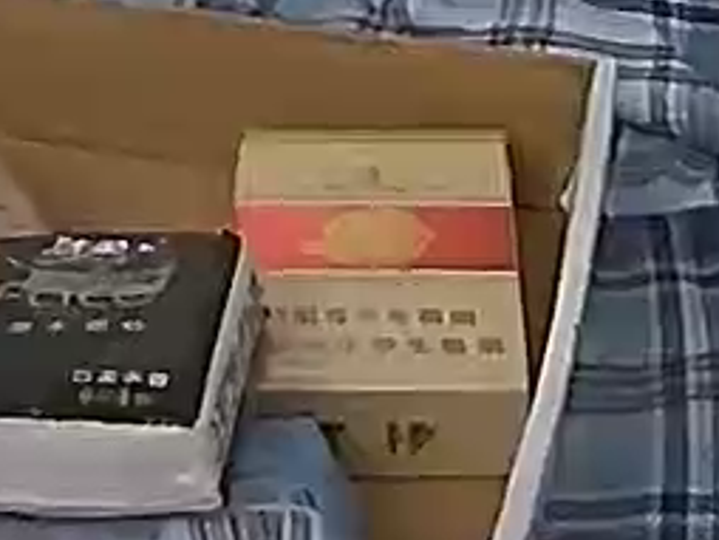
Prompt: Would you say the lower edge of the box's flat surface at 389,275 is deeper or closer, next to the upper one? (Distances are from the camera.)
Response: closer

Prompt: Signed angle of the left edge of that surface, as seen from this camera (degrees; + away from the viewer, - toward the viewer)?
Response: -2

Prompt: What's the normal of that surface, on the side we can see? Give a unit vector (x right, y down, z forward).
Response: [0.01, -0.82, -0.58]

